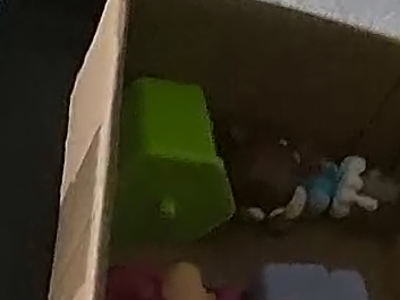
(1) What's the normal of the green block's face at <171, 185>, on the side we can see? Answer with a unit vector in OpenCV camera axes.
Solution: [0.08, 0.65, -0.76]
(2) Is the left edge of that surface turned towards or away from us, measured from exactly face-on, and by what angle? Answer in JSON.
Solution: {"direction": "towards", "degrees": 4}
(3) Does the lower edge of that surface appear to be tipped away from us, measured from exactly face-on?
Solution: yes
